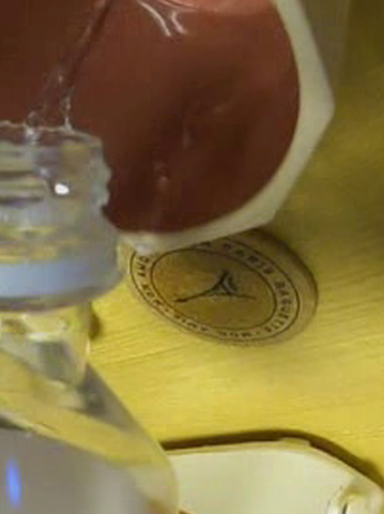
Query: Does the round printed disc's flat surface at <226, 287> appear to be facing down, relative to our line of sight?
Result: yes
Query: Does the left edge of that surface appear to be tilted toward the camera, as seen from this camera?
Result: no
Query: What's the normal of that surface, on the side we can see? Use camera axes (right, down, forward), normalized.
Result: [-0.33, 0.70, -0.63]
